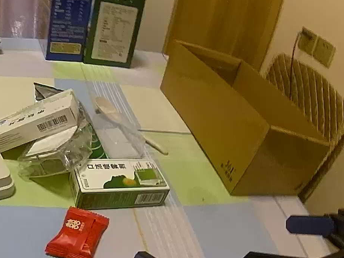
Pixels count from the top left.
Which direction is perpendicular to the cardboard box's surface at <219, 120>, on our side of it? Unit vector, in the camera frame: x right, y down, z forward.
[-0.87, -0.06, -0.49]
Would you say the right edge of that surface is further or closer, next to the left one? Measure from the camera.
Closer.
